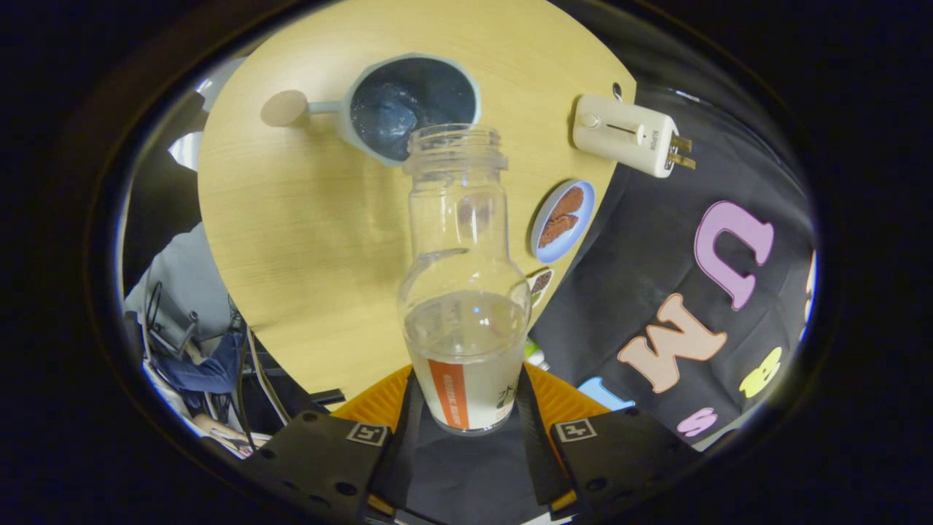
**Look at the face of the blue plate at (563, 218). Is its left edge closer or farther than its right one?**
Closer.

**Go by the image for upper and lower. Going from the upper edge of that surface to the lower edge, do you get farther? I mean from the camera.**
Yes.

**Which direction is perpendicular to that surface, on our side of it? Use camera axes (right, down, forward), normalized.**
(0.57, 0.54, -0.62)

